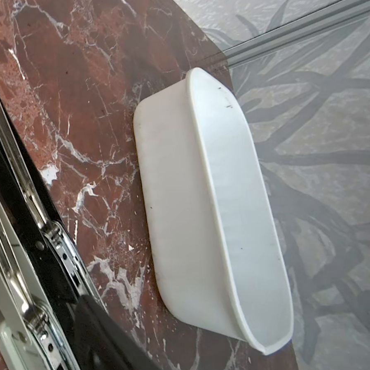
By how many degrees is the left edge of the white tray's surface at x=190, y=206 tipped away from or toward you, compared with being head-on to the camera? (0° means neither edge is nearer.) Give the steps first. Normal (right, down, forward): [-0.51, -0.06, -0.86]
Result: 30 degrees away
